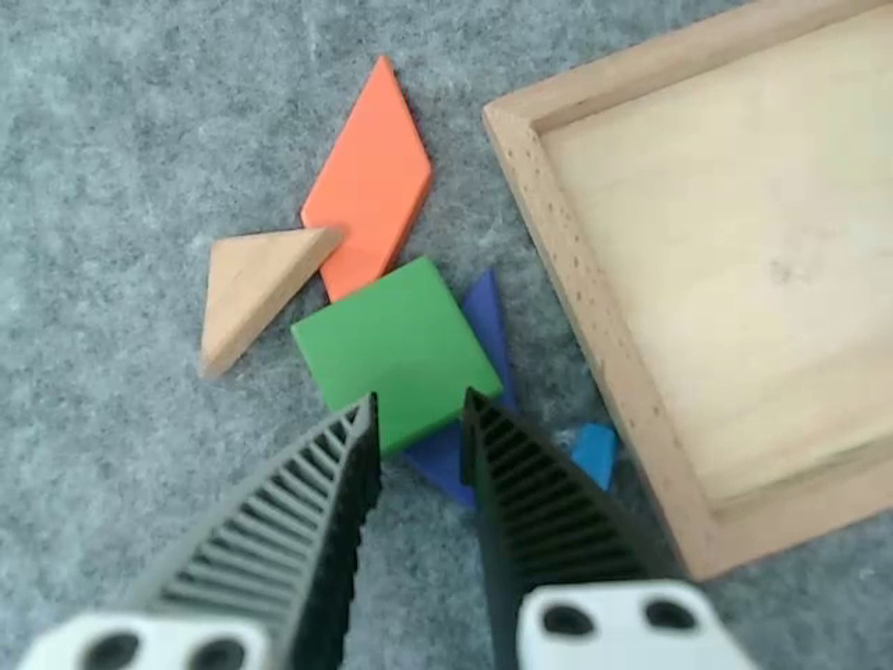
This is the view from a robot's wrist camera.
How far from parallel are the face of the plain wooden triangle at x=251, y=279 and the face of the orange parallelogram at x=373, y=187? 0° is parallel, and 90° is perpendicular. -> 13 deg.
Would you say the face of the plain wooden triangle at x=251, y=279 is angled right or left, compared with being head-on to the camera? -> Left.
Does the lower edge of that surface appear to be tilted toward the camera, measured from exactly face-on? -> Yep.
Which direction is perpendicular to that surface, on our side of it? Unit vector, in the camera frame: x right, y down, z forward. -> x=-0.31, y=-0.26, z=-0.91
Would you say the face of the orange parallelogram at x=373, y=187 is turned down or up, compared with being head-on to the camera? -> Up.
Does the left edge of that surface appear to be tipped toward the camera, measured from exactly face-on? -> Nope.
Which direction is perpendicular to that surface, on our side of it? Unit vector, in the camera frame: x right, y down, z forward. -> x=-0.10, y=-0.22, z=-0.97
